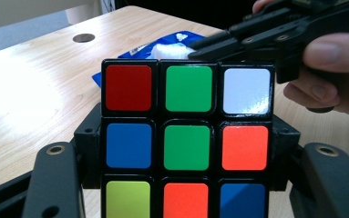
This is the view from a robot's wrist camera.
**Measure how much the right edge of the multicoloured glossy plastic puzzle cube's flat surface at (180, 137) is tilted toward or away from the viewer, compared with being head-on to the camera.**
5 deg away from the viewer

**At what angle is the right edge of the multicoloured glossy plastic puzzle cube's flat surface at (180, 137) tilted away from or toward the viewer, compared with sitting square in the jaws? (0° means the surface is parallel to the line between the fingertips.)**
2 deg toward the viewer

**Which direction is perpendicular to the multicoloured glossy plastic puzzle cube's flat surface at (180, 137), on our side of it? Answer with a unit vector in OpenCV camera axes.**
(0.05, 0.02, -1.00)

